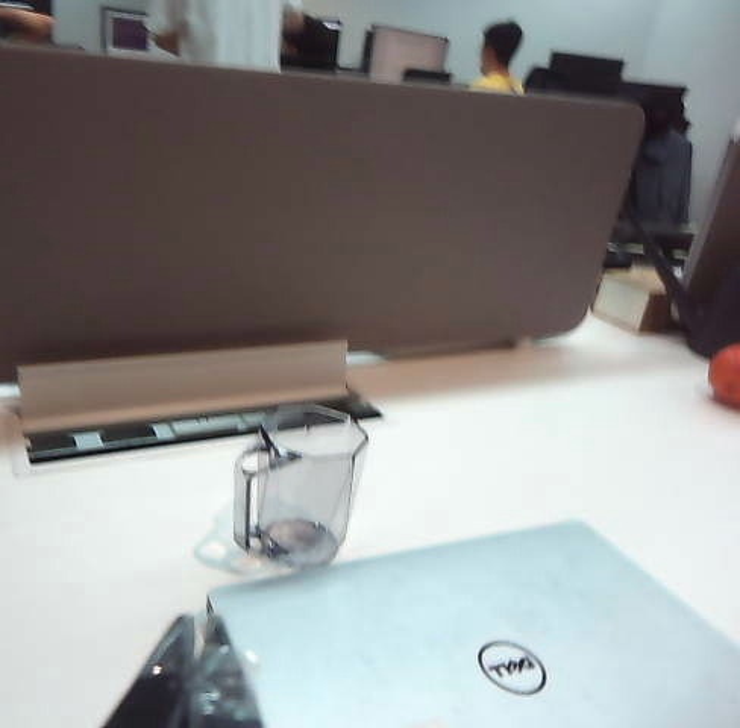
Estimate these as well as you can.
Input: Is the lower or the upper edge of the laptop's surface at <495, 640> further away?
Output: upper
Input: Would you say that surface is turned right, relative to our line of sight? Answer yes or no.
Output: yes
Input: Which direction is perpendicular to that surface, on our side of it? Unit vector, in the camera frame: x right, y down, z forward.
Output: (0.15, -0.92, -0.37)
